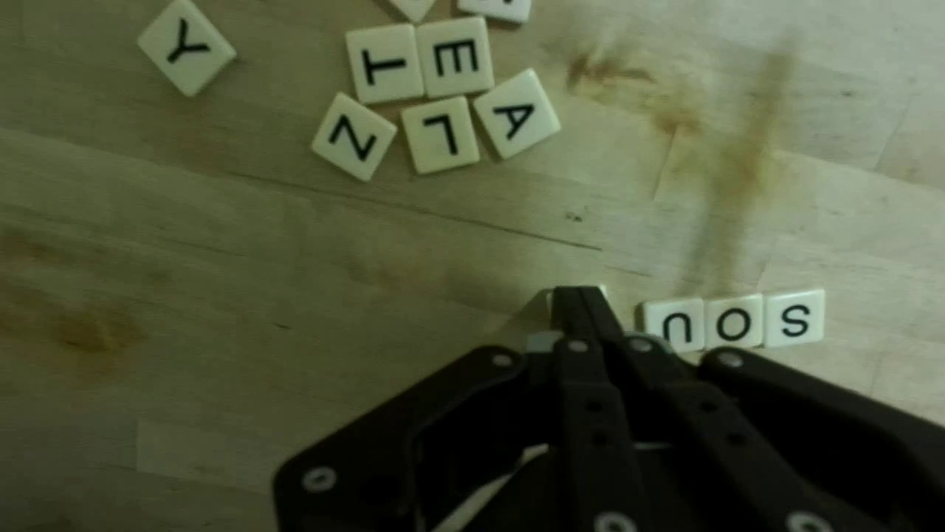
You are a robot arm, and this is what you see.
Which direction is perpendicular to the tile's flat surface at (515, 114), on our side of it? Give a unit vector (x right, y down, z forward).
[0.00, 0.34, -0.94]
